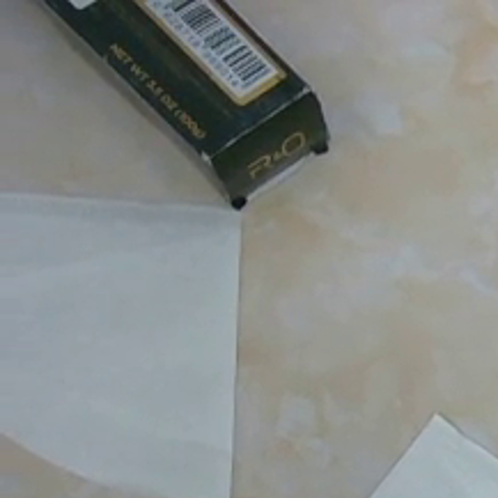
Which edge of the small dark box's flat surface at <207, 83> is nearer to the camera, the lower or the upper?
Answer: lower
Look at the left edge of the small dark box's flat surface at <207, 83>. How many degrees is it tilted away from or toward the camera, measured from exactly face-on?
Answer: away by 13 degrees
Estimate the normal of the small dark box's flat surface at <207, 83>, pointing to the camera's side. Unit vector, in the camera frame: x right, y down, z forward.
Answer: x=-0.20, y=-0.39, z=-0.90
